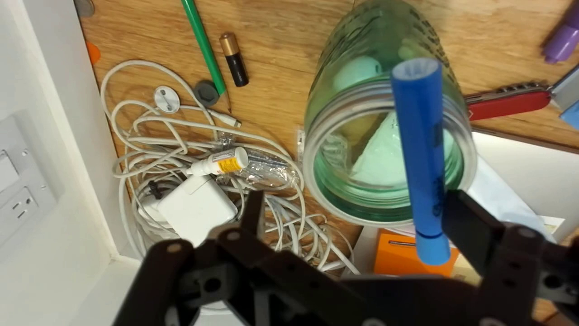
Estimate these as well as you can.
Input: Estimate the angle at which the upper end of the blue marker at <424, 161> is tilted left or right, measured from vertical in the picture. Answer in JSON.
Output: {"direction": "left", "degrees": 5}
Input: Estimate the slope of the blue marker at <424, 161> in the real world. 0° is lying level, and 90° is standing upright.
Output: 6 deg.
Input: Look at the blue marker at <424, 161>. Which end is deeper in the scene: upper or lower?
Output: The lower end.
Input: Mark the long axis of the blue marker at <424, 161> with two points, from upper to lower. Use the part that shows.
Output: <415, 58> and <432, 265>
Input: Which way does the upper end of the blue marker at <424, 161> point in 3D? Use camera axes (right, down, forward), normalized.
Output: x=-0.31, y=-0.75, z=-0.59
